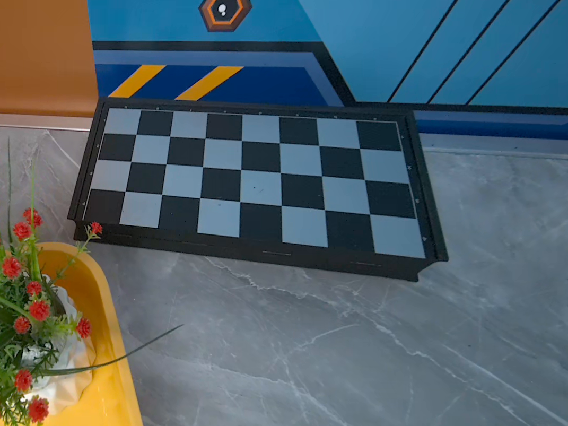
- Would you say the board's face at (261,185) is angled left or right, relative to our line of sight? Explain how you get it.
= Normal (right, down, forward): (0.29, -0.57, -0.77)
Result: right
